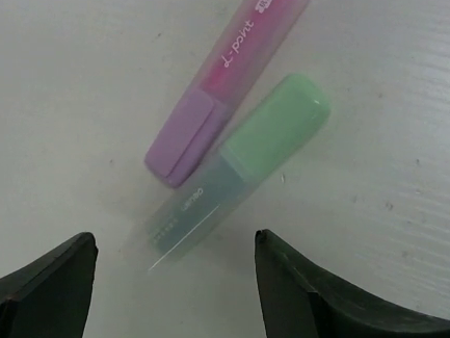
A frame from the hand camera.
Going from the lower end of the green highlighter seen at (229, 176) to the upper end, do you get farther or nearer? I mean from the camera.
nearer
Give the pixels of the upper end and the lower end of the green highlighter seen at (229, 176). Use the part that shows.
(317, 86) and (144, 261)
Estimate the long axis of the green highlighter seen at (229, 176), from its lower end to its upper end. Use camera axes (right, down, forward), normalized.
[0.65, -0.67, -0.37]
